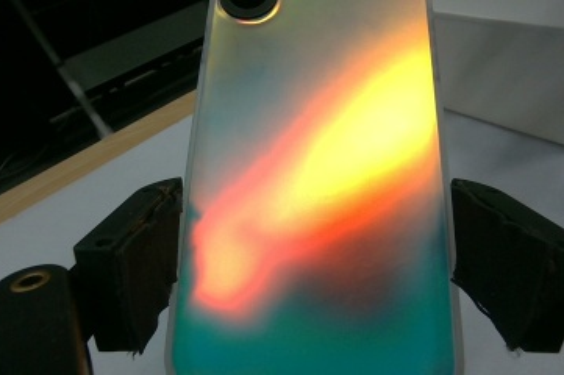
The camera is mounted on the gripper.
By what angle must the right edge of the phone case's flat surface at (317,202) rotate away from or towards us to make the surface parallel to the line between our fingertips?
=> 0°
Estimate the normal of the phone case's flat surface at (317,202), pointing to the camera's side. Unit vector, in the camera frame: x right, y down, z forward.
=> (-0.01, -0.16, -0.99)
